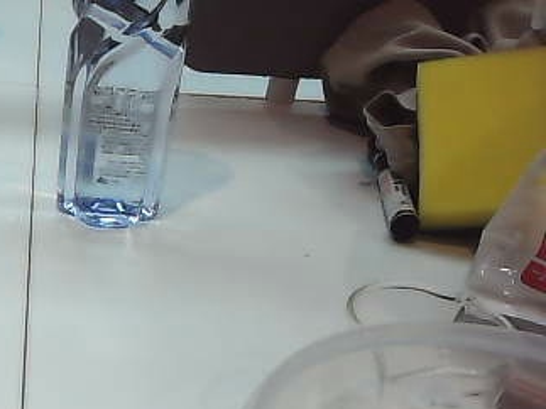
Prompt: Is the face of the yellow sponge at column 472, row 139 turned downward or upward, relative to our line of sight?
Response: up

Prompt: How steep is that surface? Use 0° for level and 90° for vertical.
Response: 42 deg

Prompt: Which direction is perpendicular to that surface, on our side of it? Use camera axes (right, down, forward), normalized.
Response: (-0.05, -0.45, -0.89)

